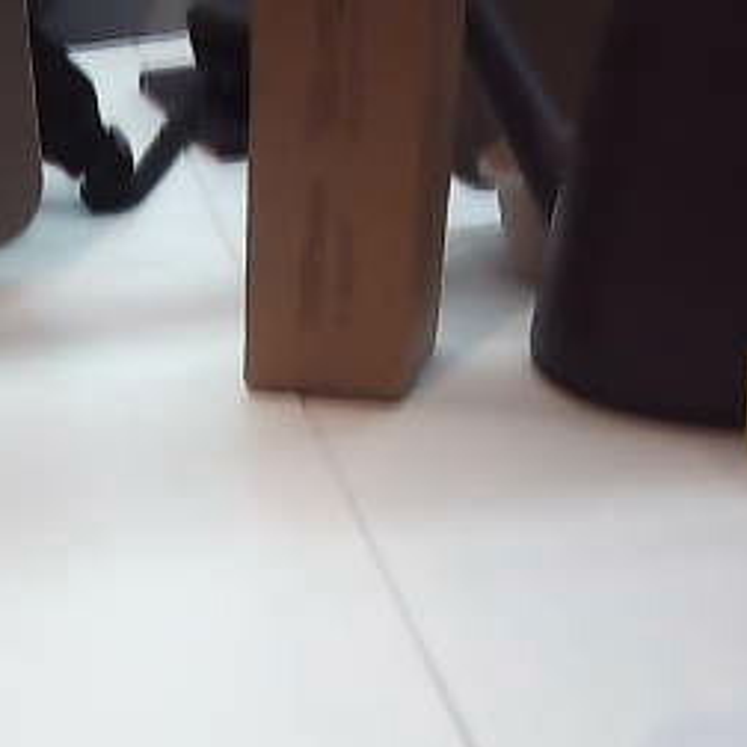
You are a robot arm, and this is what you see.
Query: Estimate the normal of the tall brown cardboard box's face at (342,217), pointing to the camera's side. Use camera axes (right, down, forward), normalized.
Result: x=-0.23, y=0.34, z=-0.91
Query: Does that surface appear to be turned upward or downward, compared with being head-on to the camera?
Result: Downward.
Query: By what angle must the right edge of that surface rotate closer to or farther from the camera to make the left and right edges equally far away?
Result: Turn it farther from the camera by 15°.
